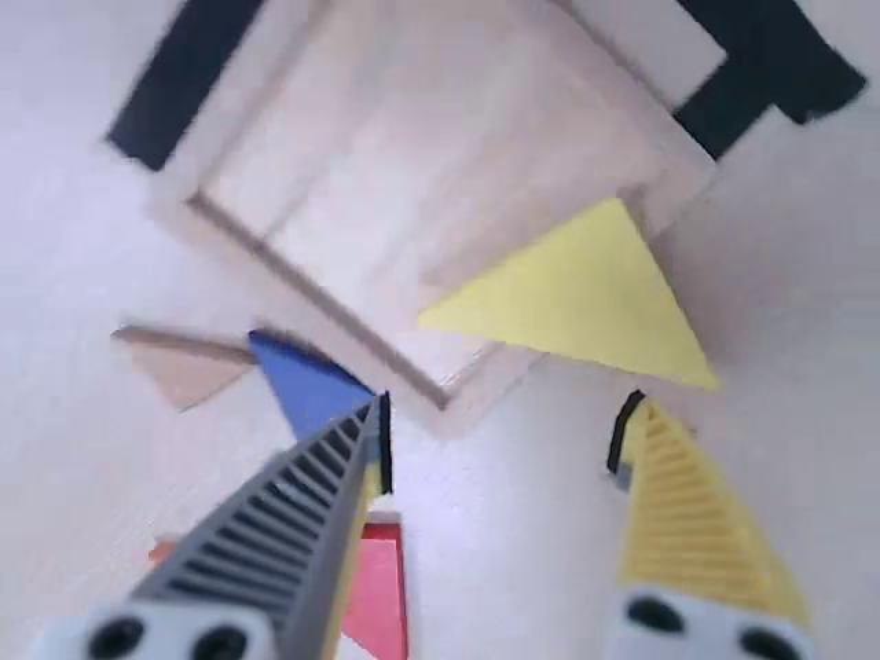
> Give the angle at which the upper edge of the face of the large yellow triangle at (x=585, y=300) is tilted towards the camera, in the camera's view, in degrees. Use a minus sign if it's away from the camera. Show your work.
Normal (right, down, forward): (-0.04, 0.34, -0.94)
Result: 18
